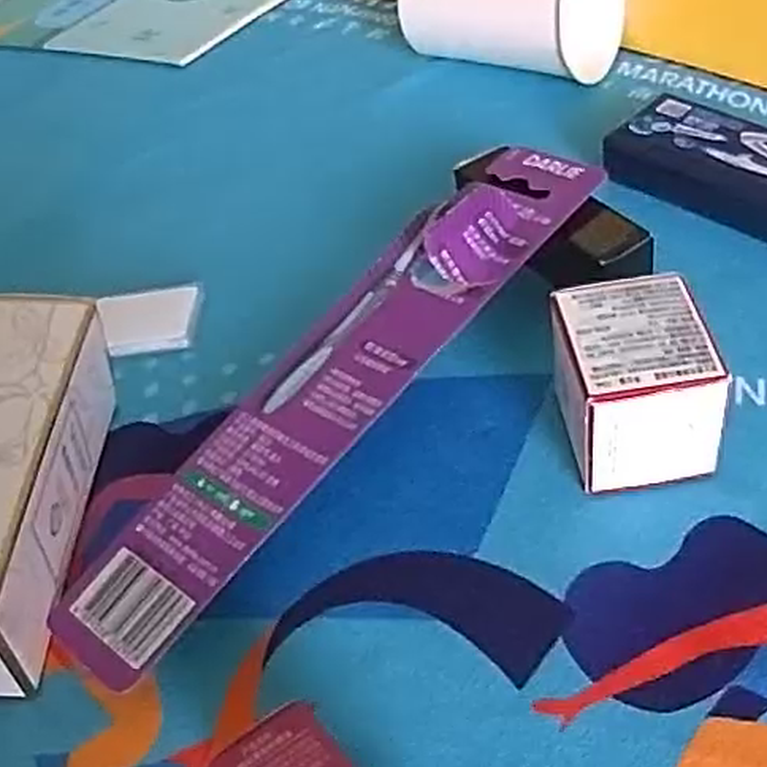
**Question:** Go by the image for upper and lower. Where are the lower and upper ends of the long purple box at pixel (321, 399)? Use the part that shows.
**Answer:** (79, 667) and (574, 143)

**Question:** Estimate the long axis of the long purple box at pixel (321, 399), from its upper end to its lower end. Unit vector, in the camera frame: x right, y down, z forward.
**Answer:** [-0.64, 0.69, -0.35]

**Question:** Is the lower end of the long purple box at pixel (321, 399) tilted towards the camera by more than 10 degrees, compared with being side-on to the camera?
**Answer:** Yes.

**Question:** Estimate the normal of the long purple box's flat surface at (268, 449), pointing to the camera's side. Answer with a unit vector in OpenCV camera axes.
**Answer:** [-0.25, -0.64, -0.73]

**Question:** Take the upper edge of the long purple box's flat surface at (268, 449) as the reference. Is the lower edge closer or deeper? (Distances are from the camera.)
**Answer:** Closer.

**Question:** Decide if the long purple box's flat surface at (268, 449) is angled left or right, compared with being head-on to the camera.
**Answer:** Left.

